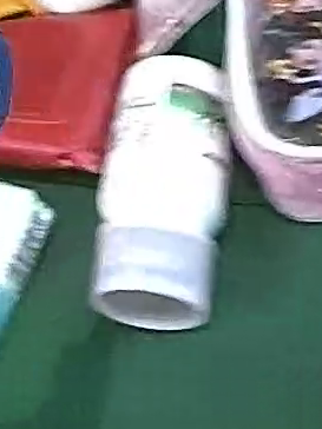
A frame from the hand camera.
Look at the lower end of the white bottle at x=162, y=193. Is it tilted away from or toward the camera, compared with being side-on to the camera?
Toward

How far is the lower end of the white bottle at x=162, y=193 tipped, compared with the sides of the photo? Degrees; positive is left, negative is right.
6

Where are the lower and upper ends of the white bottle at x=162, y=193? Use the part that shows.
x=148, y=329 and x=180, y=56

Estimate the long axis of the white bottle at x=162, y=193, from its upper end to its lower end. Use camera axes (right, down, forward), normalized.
x=-0.12, y=0.91, z=-0.39

